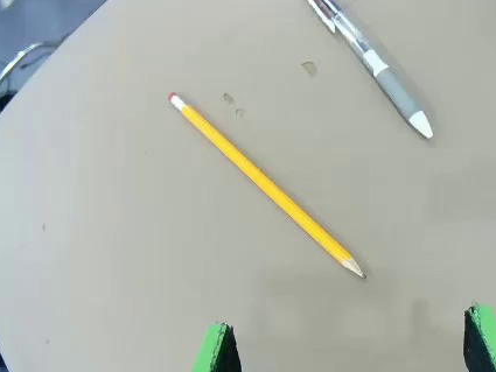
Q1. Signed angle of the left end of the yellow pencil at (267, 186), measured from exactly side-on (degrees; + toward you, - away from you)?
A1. -22

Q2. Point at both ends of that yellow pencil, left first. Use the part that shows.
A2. (170, 94) and (364, 276)

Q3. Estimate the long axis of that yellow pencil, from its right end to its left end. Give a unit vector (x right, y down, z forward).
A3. (-0.67, -0.64, 0.37)

